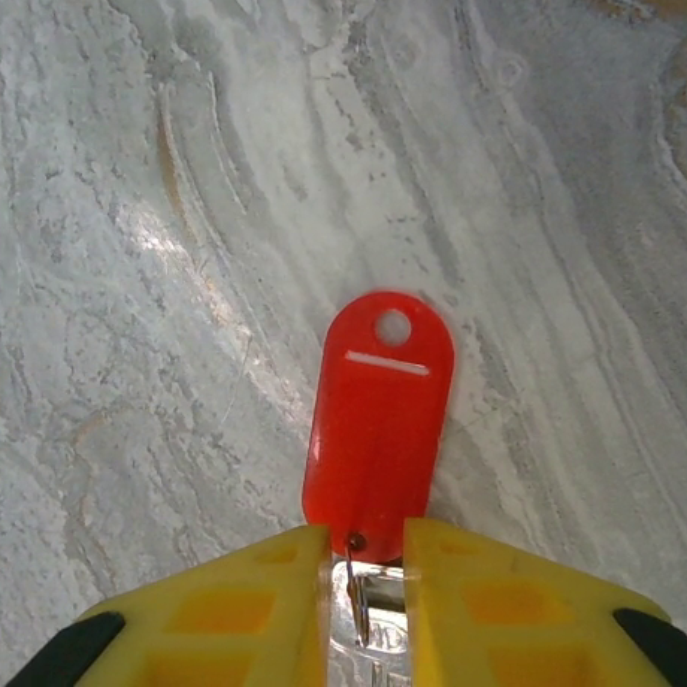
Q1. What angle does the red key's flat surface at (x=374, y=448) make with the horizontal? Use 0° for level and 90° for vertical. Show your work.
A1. Normal (right, down, forward): [-0.25, 0.19, -0.95]
Up: [-0.27, 0.19, -0.94]
Result: 1°.

